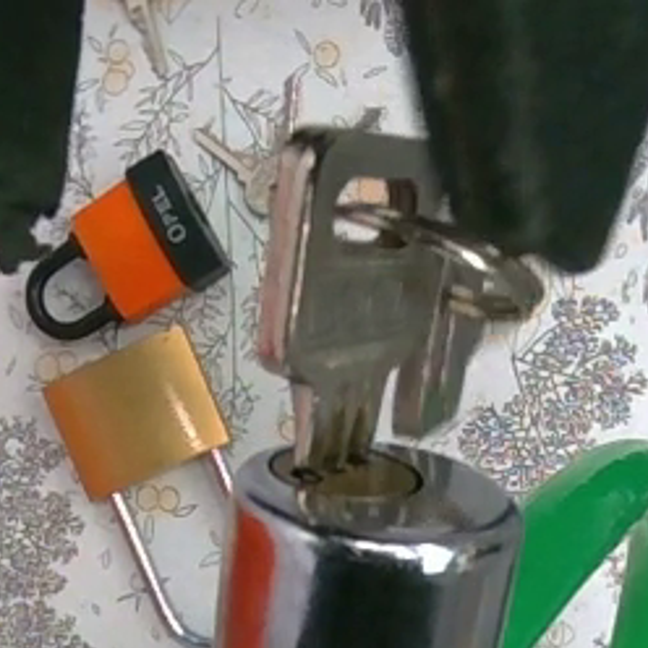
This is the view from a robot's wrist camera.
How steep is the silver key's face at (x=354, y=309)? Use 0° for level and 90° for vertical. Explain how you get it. Normal (right, down, forward): [0.49, 0.19, -0.85]
Up: [-0.12, -0.18, -0.98]
Result: 42°
